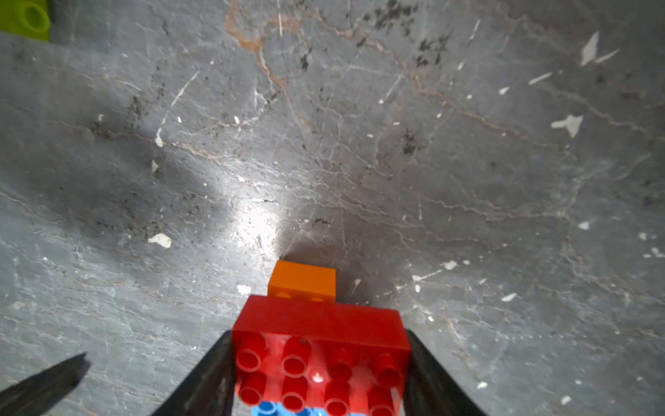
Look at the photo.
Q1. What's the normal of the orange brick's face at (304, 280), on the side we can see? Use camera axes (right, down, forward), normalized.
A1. x=0.14, y=-0.93, z=-0.33

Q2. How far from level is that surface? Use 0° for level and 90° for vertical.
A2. 90°

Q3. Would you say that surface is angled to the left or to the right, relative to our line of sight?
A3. to the right

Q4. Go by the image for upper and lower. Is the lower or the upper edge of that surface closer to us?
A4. the lower edge

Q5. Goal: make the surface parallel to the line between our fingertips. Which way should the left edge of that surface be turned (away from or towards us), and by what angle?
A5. turn it 7° away from us

